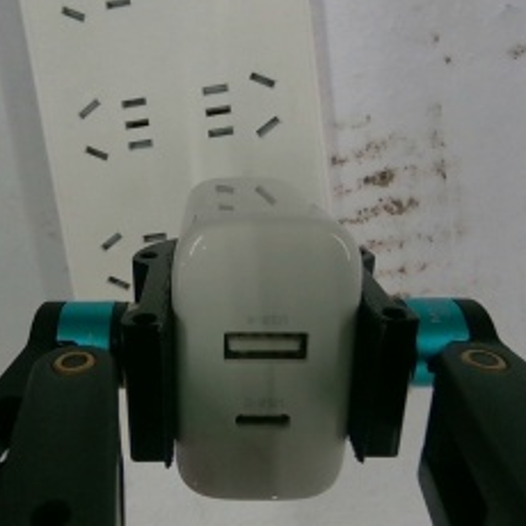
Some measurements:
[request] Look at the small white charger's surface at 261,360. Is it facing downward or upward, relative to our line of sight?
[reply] down
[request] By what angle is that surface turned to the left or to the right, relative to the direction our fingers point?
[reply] 1 degree left
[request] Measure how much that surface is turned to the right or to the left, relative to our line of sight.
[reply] 6 degrees right
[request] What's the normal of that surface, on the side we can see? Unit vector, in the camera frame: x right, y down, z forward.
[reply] [0.11, 0.28, -0.96]
